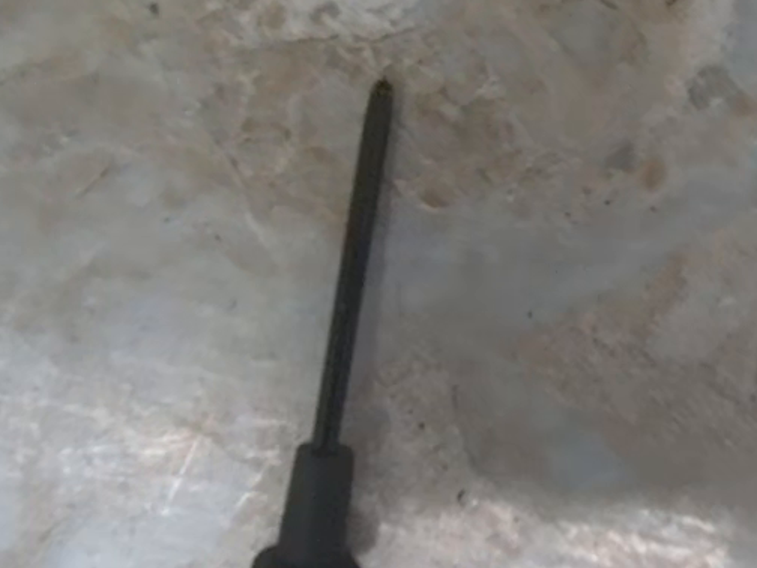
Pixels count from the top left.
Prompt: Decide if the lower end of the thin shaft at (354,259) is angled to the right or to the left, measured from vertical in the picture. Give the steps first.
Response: Ends: lower (323,447); upper (385,80)
Result: to the left

